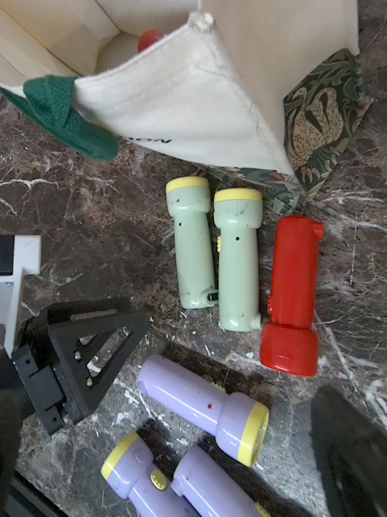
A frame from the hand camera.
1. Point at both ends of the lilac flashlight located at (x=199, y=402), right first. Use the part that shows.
(x=264, y=440) and (x=141, y=368)
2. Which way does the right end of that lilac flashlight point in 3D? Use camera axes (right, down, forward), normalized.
x=0.85, y=0.24, z=-0.47
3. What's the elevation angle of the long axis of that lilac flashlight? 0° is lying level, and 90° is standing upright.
6 degrees
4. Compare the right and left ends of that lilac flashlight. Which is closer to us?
right
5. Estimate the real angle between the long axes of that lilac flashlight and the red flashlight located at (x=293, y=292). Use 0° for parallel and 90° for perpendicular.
79 degrees
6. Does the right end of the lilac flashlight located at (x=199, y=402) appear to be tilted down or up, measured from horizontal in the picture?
down
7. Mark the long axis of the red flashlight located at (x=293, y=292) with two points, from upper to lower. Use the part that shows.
(x=297, y=216) and (x=289, y=373)
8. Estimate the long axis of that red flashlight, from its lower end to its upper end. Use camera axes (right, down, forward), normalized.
x=0.13, y=-0.98, z=0.13
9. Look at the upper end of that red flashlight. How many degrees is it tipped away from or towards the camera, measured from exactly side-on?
away by 4 degrees
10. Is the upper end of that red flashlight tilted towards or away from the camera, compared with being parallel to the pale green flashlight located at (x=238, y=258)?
away
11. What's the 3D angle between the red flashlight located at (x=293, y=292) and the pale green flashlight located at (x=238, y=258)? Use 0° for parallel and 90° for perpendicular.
11 degrees
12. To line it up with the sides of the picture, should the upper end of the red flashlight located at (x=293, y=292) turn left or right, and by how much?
turn it left by 3 degrees
